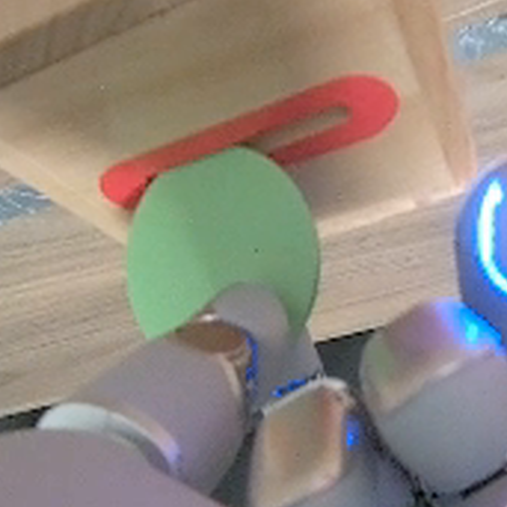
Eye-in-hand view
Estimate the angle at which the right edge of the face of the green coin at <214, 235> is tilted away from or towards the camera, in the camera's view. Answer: 25° towards the camera
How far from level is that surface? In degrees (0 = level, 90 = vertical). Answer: 83°
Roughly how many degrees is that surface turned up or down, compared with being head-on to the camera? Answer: 16° up
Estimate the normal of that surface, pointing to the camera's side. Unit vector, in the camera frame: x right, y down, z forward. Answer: [-0.36, -0.24, -0.90]
